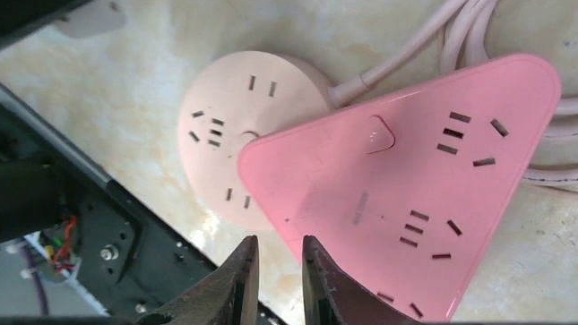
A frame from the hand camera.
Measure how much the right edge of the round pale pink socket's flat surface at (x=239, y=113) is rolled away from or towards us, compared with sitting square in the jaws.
Towards us by 24°
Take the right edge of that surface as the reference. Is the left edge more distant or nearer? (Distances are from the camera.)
More distant
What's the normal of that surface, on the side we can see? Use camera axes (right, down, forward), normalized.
x=-0.40, y=0.17, z=-0.90
